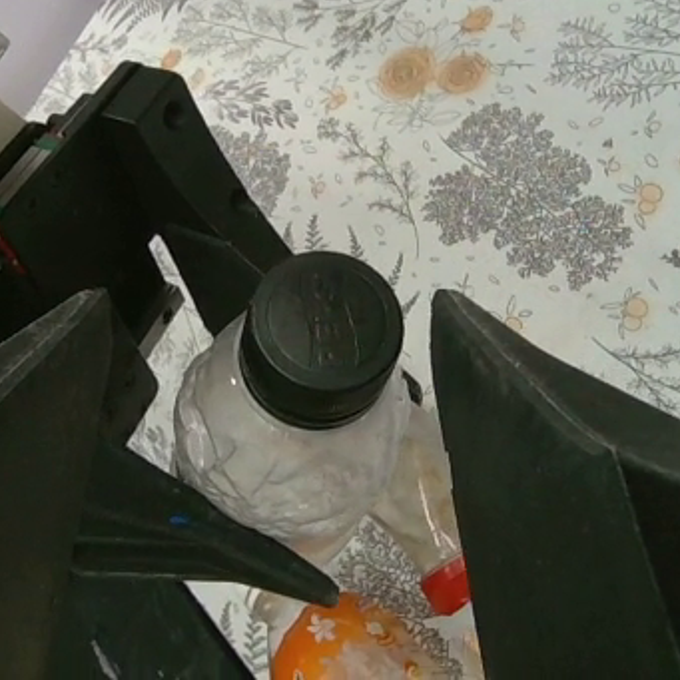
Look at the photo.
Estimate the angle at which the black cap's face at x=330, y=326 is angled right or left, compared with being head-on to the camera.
4 deg right

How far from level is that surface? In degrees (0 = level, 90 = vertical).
35 deg

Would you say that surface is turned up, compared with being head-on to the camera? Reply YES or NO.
YES

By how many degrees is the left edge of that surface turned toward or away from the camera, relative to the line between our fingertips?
1 deg toward the camera

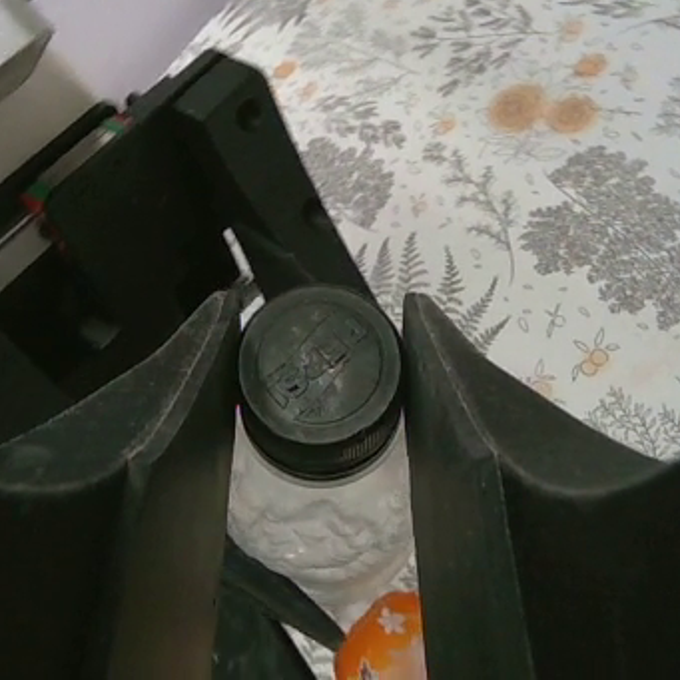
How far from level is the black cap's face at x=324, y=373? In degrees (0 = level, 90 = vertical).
29 deg

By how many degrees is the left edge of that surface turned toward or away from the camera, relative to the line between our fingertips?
3 deg away from the camera

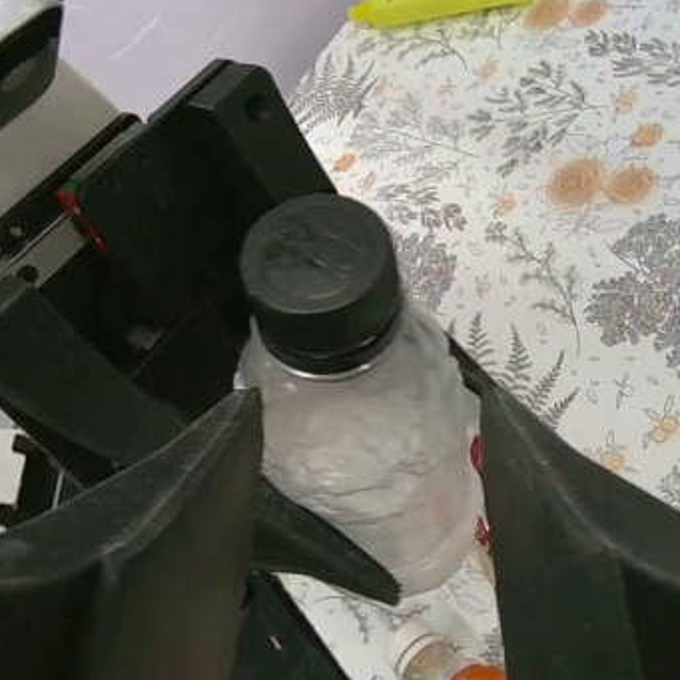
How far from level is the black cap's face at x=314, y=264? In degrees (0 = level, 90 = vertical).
24 deg

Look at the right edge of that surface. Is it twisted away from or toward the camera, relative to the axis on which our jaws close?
toward the camera

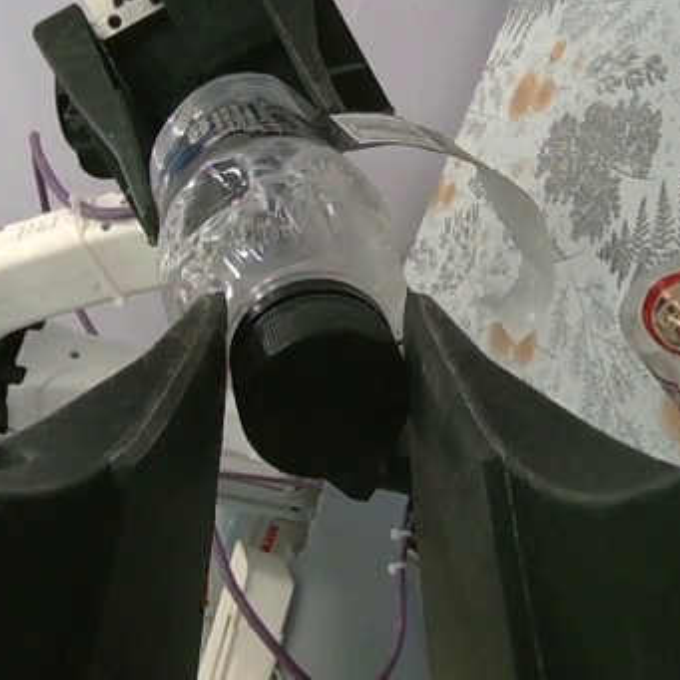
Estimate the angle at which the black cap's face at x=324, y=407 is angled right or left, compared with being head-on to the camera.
8 deg right

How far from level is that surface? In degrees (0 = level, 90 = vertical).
89 deg

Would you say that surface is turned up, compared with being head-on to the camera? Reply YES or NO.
NO

